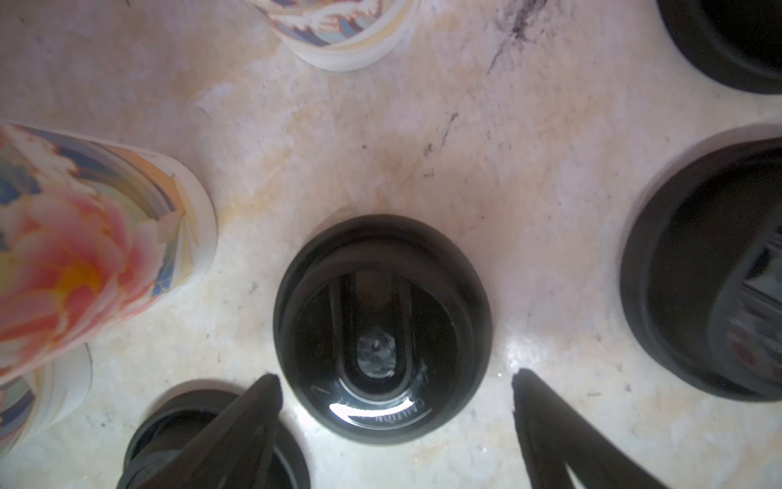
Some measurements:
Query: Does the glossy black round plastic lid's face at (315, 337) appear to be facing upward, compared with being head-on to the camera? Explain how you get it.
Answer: Normal (right, down, forward): (-0.10, 0.12, -0.99)
Result: No
